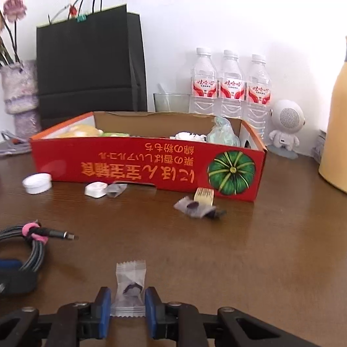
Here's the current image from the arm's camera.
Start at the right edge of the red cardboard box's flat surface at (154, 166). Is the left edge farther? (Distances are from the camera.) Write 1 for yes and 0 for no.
1

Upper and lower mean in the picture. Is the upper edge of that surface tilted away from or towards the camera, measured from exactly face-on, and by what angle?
24° towards

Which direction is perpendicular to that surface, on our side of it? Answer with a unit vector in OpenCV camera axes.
(-0.15, 0.43, -0.89)

